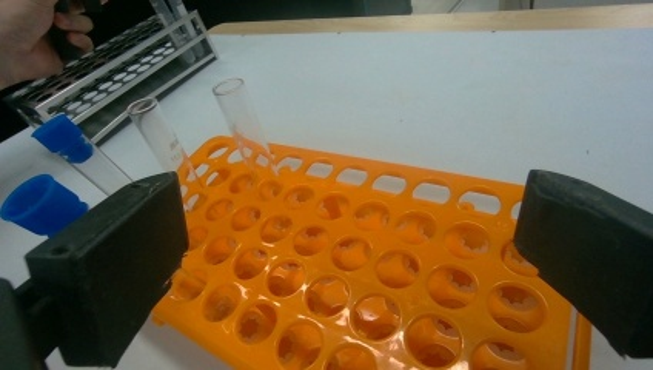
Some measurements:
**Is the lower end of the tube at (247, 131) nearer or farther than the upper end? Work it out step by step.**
Ends: lower (268, 178); upper (224, 81)
Axis, upper to lower (right, down, forward): x=0.18, y=0.66, z=0.73
Result: farther

